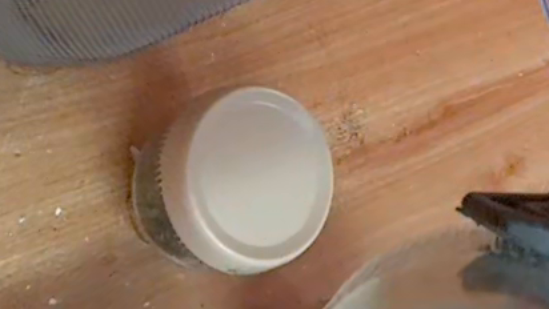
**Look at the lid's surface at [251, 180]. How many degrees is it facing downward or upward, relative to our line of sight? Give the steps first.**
Normal (right, down, forward): (0.51, -0.12, -0.85)
Result: 6 deg up

